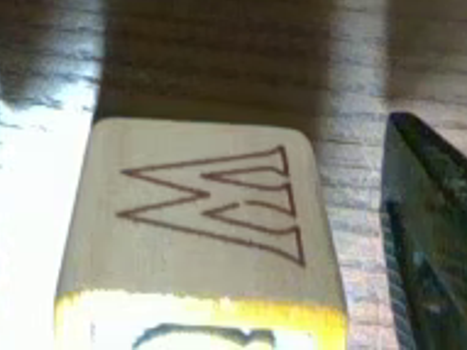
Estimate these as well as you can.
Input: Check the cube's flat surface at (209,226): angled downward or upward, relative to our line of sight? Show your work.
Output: Normal (right, down, forward): (0.06, -0.77, -0.63)
Result: up
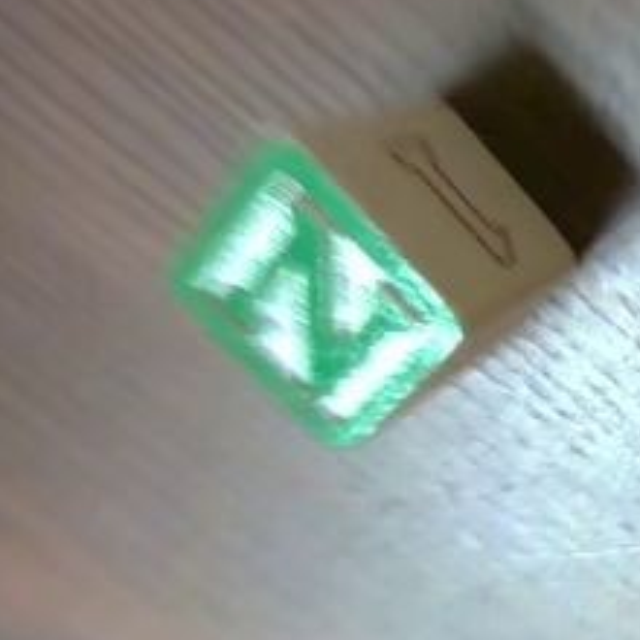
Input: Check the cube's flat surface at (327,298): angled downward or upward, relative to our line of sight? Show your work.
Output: Normal (right, down, forward): (-0.59, 0.34, -0.74)
Result: down
